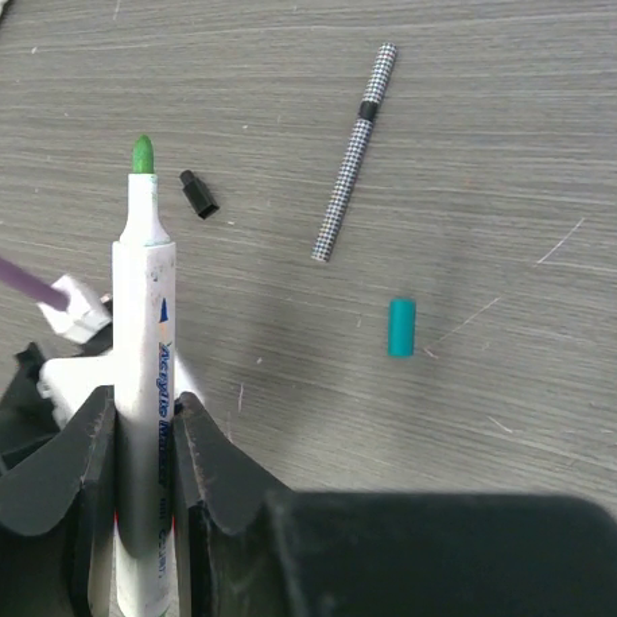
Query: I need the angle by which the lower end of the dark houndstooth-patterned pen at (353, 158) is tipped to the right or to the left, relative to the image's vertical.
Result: 18° left
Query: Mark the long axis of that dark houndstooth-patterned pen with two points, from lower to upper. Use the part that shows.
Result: (319, 260) and (390, 43)
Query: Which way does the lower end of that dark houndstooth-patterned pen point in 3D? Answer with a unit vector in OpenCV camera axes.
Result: x=-0.30, y=0.95, z=-0.04
